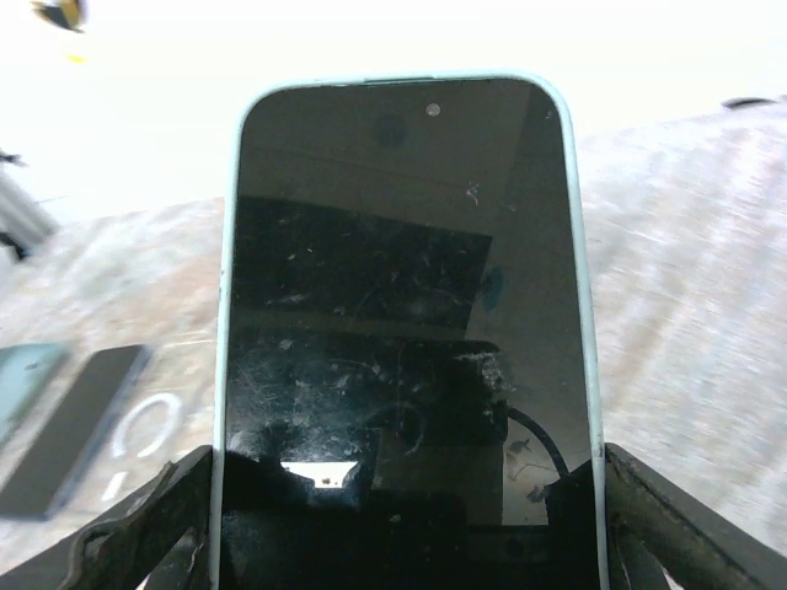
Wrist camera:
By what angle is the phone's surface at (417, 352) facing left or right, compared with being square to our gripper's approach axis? right by 1 degree
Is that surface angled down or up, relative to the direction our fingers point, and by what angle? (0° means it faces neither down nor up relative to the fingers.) up by 39 degrees
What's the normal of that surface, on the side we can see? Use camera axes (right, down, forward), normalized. (-0.02, -0.22, -0.98)
